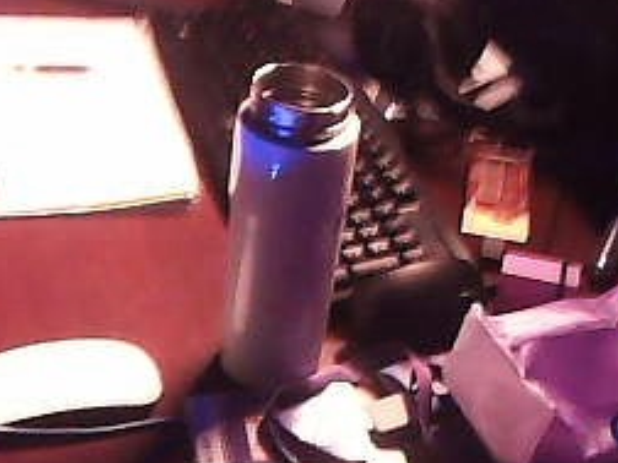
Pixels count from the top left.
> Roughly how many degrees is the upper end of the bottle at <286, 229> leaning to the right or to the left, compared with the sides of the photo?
right by 6 degrees
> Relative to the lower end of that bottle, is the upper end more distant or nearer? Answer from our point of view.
nearer
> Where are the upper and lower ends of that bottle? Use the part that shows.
<305, 63> and <267, 390>
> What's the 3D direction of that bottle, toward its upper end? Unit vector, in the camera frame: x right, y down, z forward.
x=0.11, y=-0.83, z=-0.54
